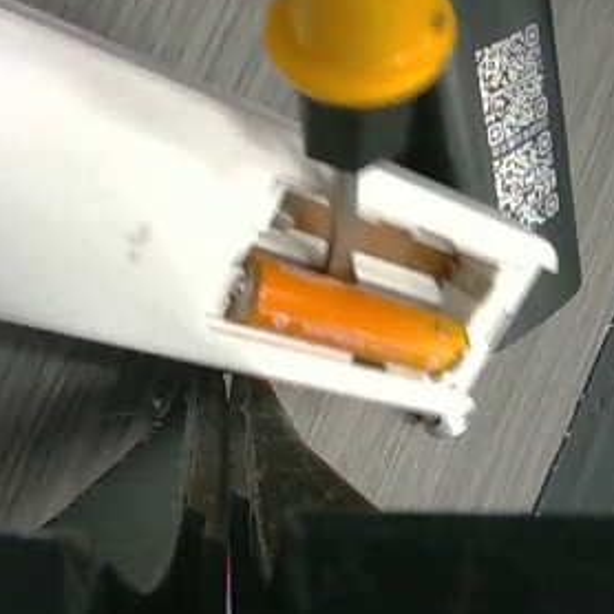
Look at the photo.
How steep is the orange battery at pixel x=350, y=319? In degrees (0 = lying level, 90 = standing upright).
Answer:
2°
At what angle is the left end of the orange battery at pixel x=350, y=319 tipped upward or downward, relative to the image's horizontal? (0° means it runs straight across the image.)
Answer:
17° up
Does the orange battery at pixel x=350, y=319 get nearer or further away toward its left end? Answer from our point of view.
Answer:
nearer
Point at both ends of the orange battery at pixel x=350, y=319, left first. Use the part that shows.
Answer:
x=239, y=285 and x=465, y=354
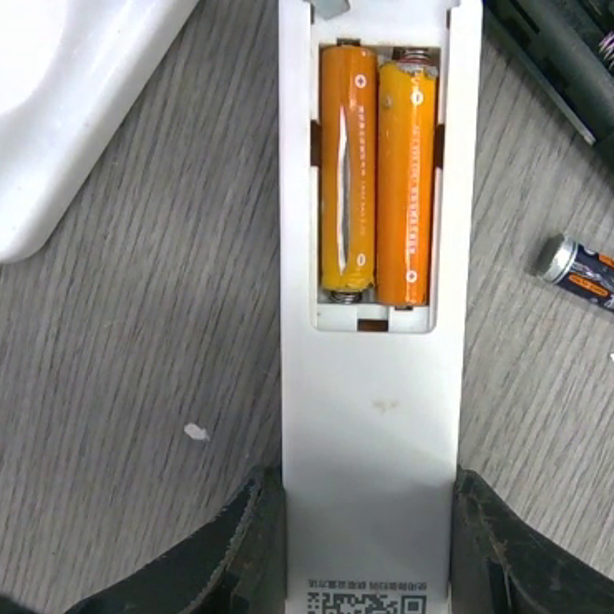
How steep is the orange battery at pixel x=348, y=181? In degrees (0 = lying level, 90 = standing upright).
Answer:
1°
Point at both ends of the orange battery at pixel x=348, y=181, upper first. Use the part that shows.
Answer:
x=346, y=45 and x=350, y=302
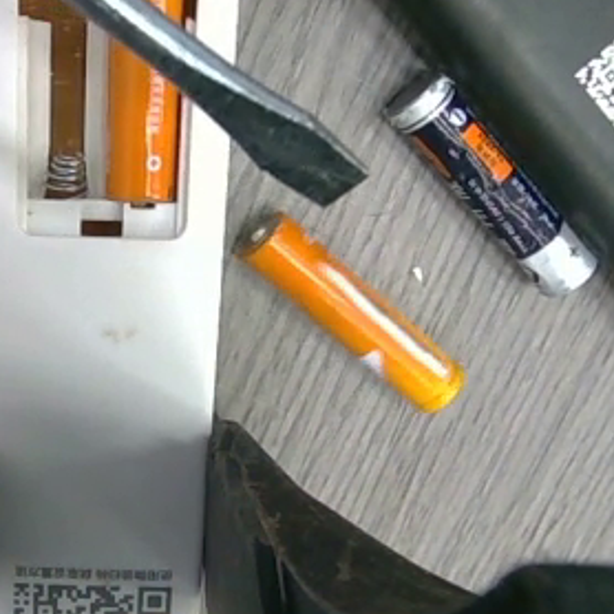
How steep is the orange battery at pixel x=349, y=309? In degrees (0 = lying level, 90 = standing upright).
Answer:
1°
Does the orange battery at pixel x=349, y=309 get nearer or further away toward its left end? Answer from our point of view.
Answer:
nearer
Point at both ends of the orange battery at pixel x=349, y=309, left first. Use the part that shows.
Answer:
x=250, y=225 and x=454, y=398
